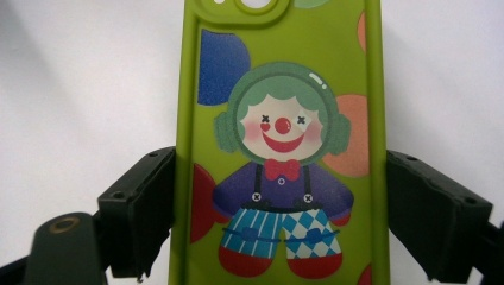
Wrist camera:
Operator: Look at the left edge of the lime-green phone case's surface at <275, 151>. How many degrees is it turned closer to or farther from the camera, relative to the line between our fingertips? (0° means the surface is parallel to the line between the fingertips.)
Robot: 0 degrees
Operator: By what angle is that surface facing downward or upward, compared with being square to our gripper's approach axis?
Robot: Up by 25 degrees
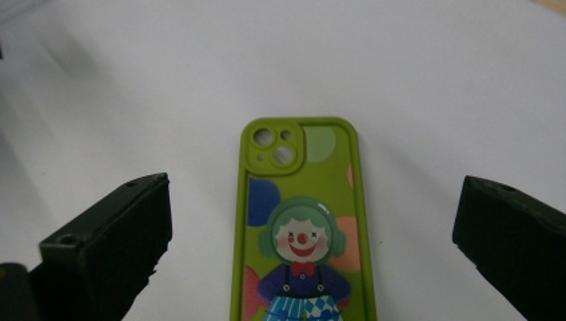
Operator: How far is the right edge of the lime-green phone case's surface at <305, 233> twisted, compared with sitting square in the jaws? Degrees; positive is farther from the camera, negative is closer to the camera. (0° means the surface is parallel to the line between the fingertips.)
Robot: -2
